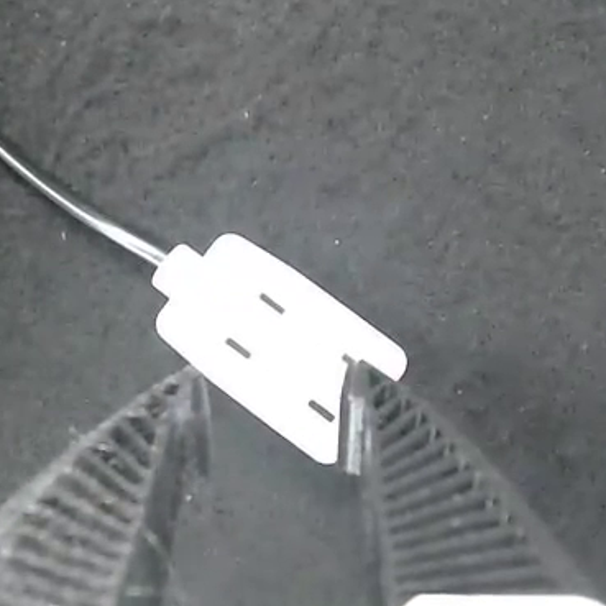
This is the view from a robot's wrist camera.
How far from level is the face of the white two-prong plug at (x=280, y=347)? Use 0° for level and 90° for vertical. 5°.
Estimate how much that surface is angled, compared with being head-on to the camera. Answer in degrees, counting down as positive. -9
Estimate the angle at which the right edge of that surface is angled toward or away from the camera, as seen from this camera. 0°.
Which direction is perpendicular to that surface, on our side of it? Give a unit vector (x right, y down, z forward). (0.04, -0.21, -0.98)
